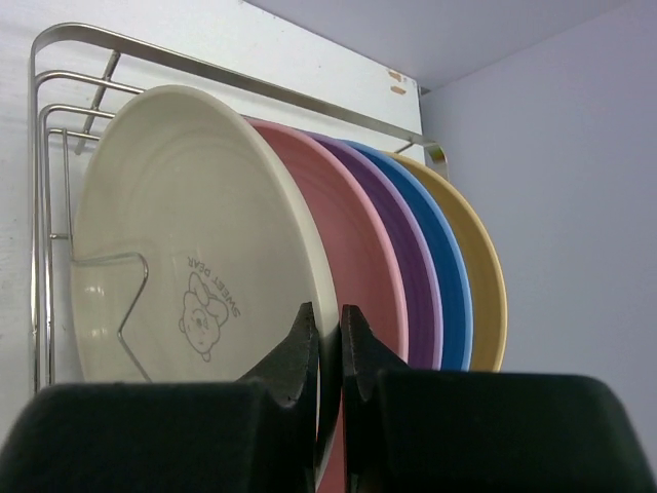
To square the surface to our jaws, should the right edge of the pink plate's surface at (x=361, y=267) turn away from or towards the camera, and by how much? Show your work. Normal (right, down, forward): x=-0.61, y=-0.05, z=-0.79
Line between the fingertips: x=1.00, y=-0.01, z=-0.01
Result: Turn it away from the camera by 37°
